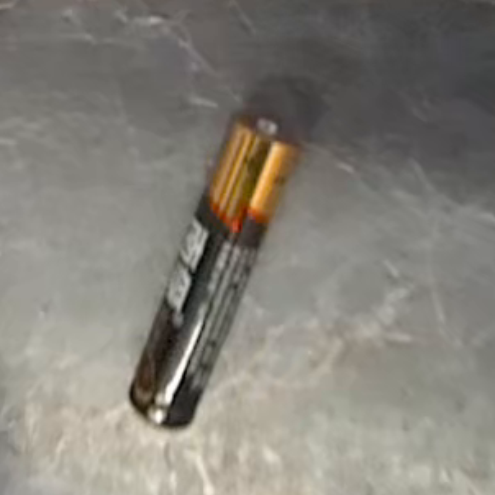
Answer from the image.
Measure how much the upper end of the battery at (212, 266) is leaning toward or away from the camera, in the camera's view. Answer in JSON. {"direction": "toward", "degrees": 19}
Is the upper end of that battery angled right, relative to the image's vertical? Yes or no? Yes
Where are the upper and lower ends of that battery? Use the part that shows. (269, 117) and (152, 423)
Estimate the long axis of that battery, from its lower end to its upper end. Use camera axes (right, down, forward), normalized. (0.38, -0.88, -0.29)
